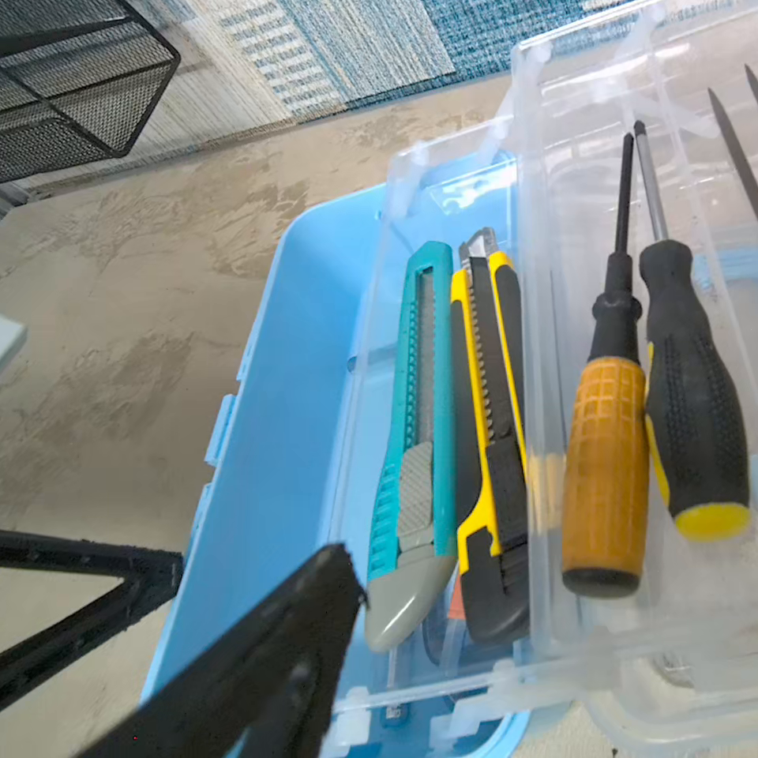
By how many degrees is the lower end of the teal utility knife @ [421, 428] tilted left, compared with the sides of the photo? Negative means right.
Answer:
3
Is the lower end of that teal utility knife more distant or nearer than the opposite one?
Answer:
nearer
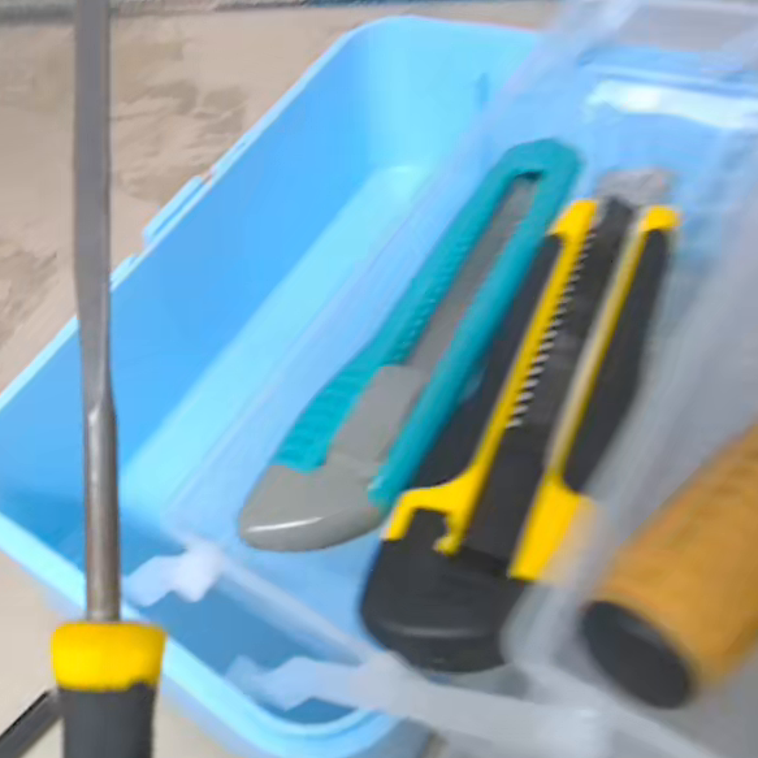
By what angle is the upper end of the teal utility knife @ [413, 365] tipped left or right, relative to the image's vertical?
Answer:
34 degrees right
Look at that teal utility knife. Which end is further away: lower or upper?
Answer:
upper
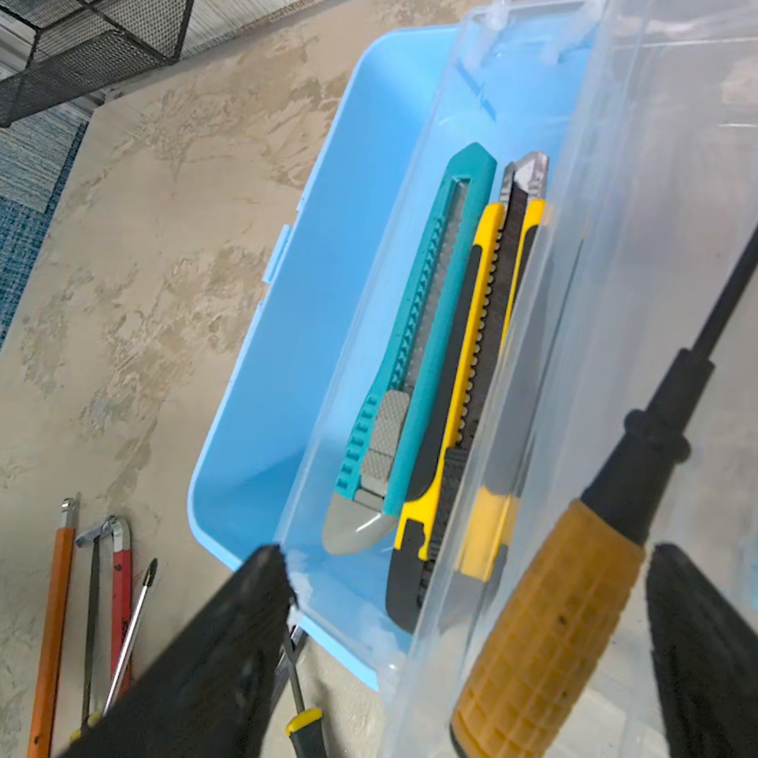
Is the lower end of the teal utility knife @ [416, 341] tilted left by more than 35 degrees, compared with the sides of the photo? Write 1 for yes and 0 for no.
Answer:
0
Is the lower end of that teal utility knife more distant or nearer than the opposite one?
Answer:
nearer
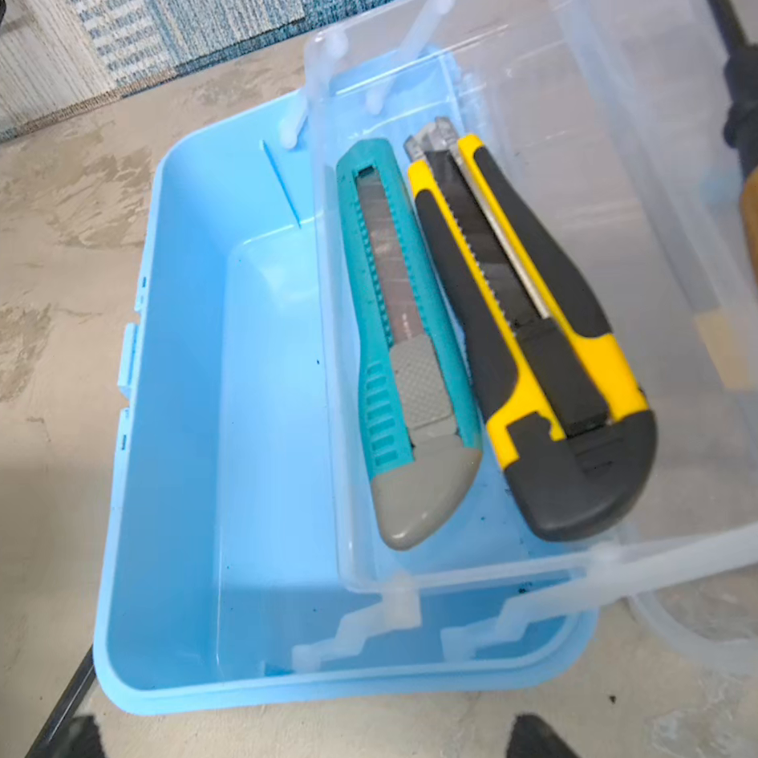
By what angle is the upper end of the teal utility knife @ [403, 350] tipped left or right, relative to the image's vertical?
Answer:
10 degrees left
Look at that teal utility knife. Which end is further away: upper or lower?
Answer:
upper
